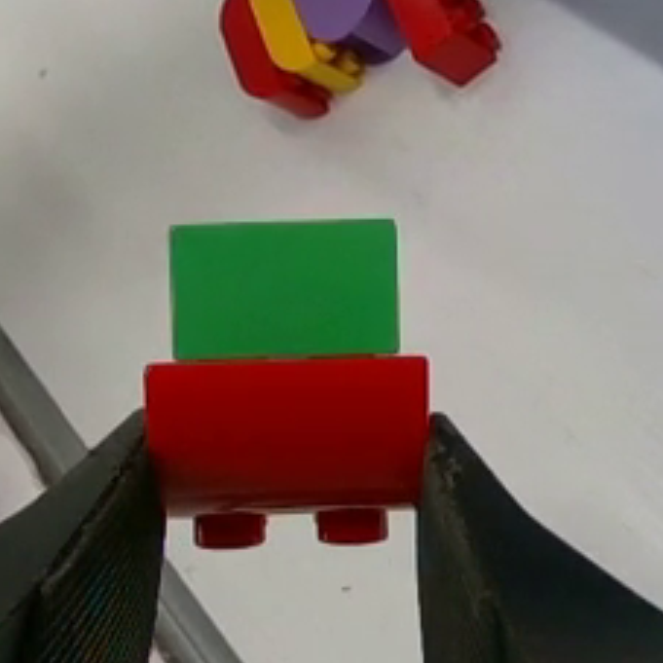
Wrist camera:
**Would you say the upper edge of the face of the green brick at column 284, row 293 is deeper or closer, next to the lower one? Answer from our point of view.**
Deeper.

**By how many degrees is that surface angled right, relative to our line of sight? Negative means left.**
2

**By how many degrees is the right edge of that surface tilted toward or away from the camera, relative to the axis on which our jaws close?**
5 deg away.

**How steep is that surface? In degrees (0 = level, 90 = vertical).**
43 deg.

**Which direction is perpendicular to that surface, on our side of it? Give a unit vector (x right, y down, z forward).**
x=0.07, y=-0.11, z=-0.99

